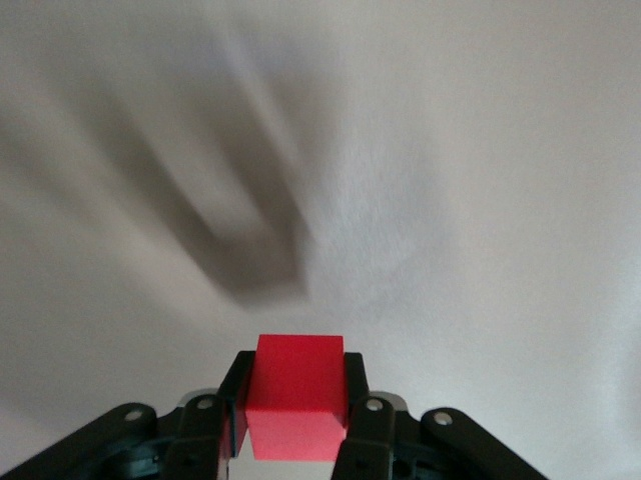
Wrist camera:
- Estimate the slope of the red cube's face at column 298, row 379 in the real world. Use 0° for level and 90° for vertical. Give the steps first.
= Normal (right, down, forward): (0.00, -0.82, -0.57)
Up: (0.13, 0.54, -0.83)
Result: 88°
